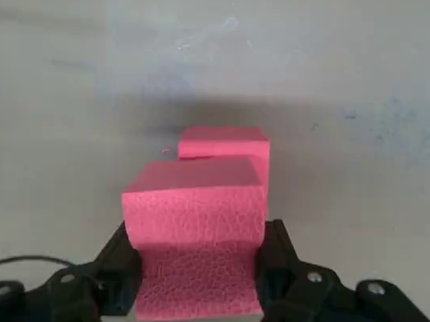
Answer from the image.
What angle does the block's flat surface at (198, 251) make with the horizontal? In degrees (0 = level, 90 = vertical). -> 4°
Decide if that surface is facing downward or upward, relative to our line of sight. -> downward
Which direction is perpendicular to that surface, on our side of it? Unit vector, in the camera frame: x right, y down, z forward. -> [0.01, 0.20, -0.98]
